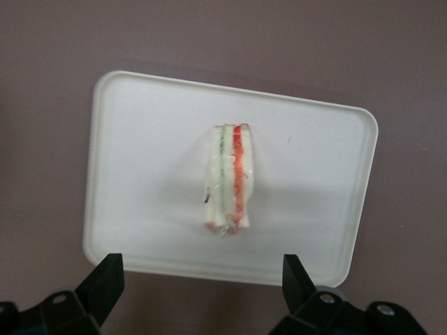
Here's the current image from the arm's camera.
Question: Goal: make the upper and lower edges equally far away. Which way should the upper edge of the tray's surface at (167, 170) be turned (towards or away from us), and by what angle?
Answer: Turn it away from us by 8 deg.

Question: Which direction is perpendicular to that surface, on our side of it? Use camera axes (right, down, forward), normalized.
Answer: [0.05, 0.12, -0.99]

